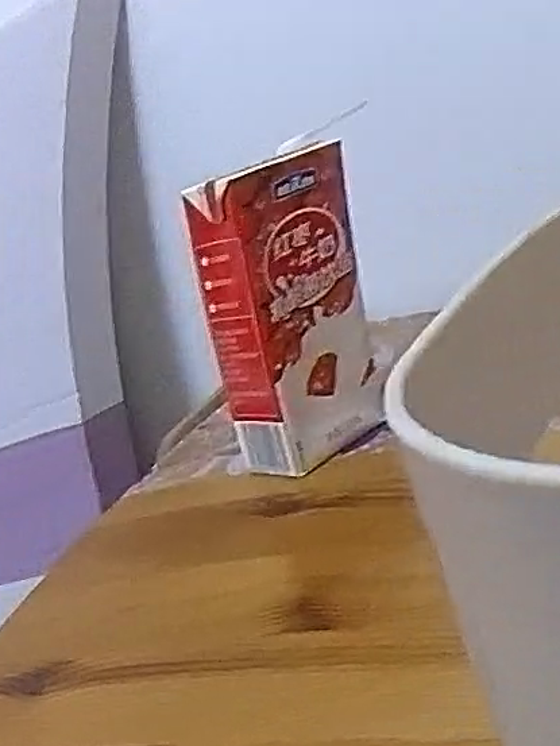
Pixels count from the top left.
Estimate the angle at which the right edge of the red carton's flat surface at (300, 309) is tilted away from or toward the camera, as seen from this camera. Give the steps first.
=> Normal (right, down, forward): [0.62, 0.04, -0.78]
Result: 39° away
